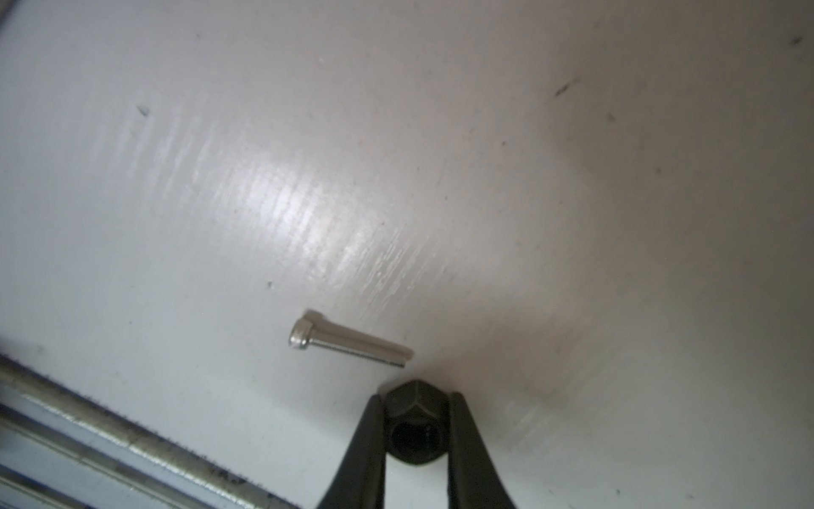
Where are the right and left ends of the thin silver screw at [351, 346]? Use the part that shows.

[408, 360] and [291, 331]

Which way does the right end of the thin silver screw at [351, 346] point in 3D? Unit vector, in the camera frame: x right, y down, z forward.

[0.97, 0.25, 0.04]

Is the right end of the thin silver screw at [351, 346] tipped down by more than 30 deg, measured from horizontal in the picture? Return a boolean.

false

